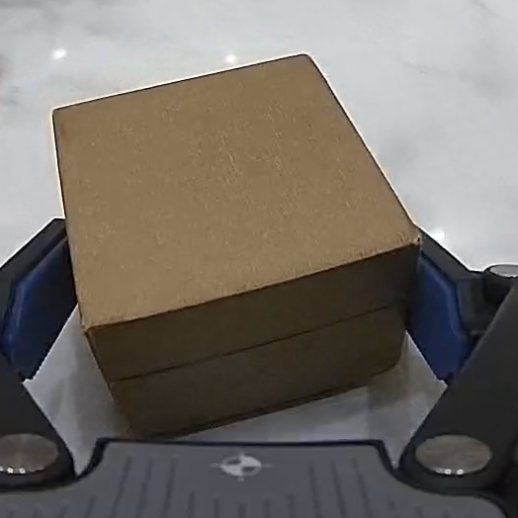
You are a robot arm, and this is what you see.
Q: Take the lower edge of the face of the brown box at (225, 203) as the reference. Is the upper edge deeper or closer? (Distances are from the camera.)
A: deeper
